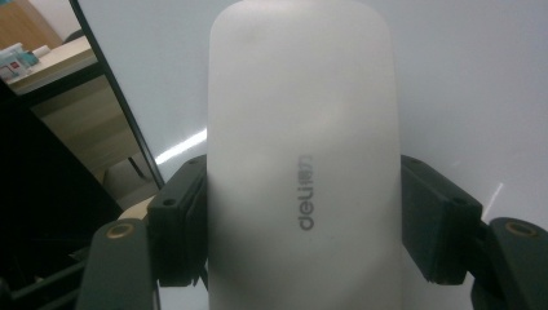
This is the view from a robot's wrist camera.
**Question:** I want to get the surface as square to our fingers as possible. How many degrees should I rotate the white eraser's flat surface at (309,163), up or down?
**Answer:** turn it down by 22°

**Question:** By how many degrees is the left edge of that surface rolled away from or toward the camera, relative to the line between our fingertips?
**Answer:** toward the camera by 2°

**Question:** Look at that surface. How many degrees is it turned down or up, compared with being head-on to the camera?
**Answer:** up by 3°

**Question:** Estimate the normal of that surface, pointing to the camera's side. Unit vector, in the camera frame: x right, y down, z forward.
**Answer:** (0.03, -0.07, -1.00)

